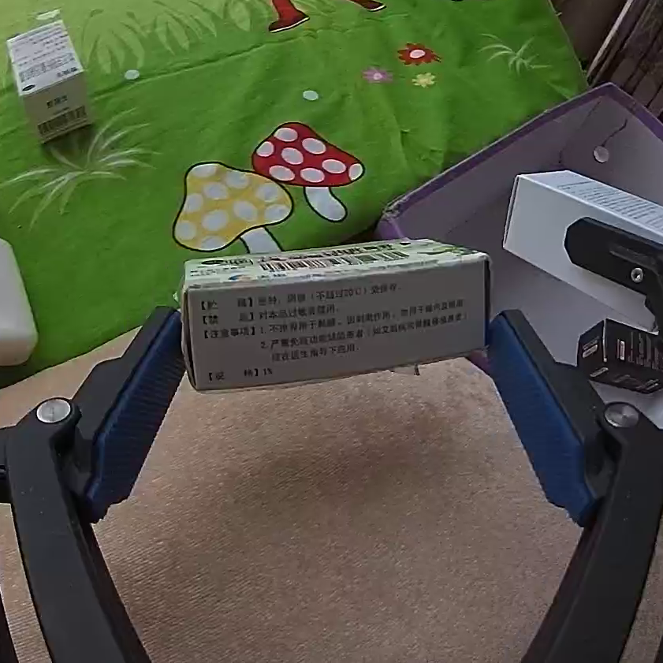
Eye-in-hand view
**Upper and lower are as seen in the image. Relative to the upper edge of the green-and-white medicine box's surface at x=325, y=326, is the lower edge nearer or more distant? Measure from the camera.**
More distant.

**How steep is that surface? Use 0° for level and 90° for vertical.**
36°.

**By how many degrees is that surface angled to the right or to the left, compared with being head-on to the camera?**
To the right by 12°.

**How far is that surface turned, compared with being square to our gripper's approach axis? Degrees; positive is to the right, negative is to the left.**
13

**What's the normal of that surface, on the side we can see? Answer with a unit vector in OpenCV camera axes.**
x=0.22, y=0.24, z=-0.95

